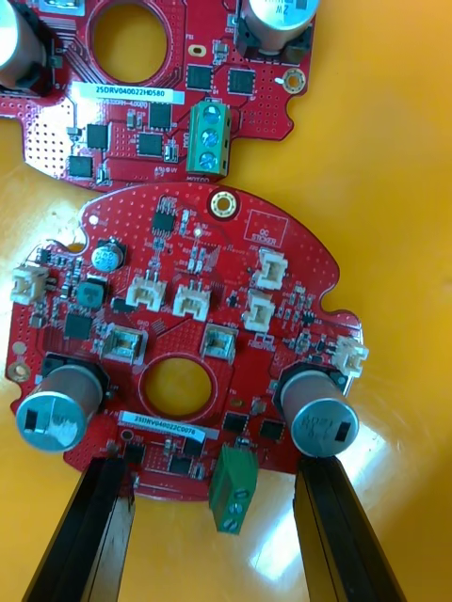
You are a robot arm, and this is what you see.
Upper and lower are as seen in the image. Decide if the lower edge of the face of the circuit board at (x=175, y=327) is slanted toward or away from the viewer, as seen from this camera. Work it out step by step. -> Normal (right, down, forward): x=0.04, y=0.25, z=-0.97
Result: away
